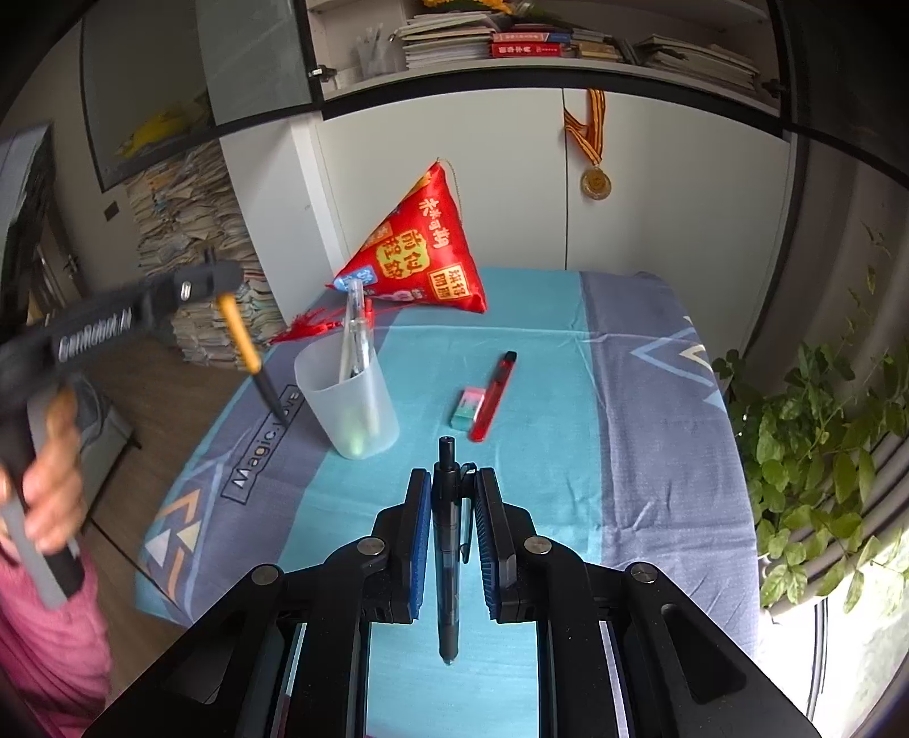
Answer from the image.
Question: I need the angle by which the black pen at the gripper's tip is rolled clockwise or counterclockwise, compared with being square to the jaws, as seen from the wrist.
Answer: 0°.

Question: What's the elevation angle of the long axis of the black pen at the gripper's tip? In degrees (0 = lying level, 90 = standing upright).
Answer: 41°.

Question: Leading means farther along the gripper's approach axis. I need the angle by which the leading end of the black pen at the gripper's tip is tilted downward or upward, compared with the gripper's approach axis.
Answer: 72° up.

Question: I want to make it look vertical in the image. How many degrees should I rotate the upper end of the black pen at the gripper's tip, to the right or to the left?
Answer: 0°.

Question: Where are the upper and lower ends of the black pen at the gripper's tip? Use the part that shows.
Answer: column 447, row 436 and column 448, row 664

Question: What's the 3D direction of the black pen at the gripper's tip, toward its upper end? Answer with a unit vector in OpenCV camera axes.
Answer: x=-0.01, y=-0.99, z=0.11

